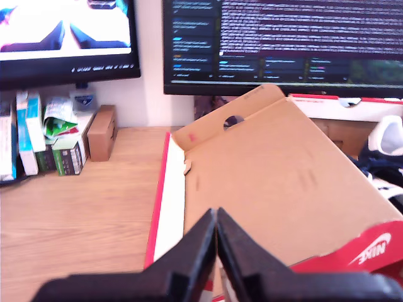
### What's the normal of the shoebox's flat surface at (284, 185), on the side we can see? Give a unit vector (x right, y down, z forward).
[-0.51, -0.72, -0.46]

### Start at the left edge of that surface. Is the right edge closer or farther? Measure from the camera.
closer

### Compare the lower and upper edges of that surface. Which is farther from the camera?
upper

